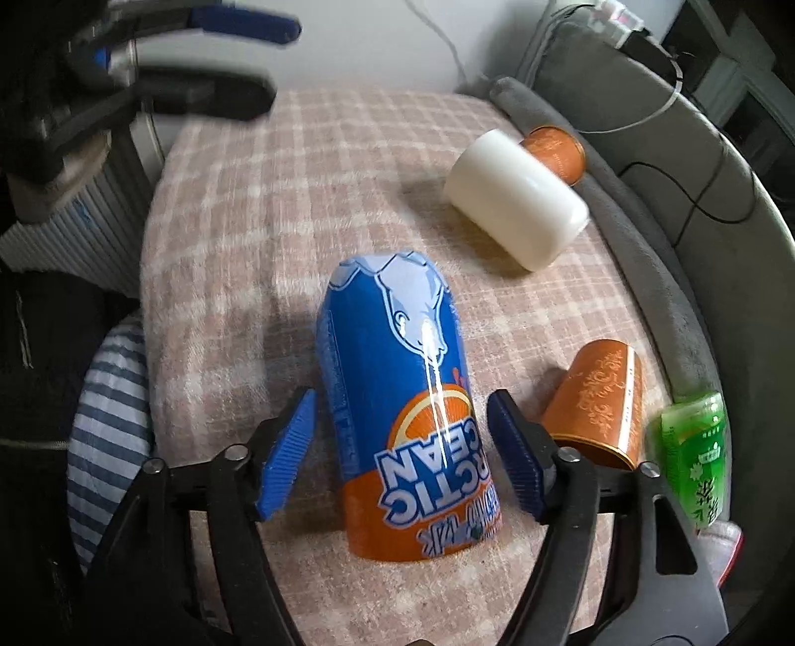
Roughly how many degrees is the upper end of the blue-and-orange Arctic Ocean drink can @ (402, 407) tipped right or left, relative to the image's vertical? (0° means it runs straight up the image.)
11 degrees left
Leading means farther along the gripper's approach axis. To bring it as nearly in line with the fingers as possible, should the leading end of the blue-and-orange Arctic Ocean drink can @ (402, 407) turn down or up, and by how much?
Turn it 54 degrees down
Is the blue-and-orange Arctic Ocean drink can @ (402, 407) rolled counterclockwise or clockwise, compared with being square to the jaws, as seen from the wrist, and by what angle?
13 degrees counterclockwise
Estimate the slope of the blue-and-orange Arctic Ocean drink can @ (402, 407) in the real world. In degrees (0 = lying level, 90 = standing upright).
3 degrees
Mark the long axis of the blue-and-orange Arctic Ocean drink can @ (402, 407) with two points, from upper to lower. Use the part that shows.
(373, 253) and (432, 557)
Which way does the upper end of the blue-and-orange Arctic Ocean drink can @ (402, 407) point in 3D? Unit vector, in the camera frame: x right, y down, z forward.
x=-0.18, y=-0.93, z=0.33
